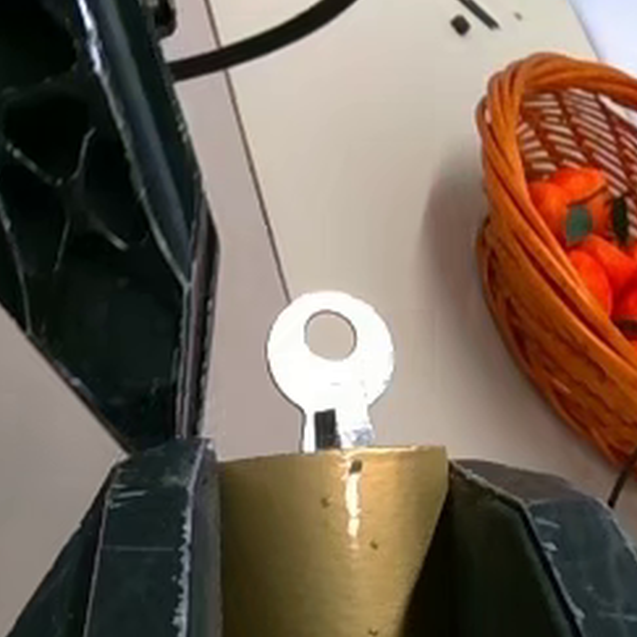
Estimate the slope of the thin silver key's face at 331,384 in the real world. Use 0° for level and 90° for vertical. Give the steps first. Normal (right, down, forward): [0.31, -0.05, -0.95]
Up: [0.58, -0.55, -0.60]
Result: 39°
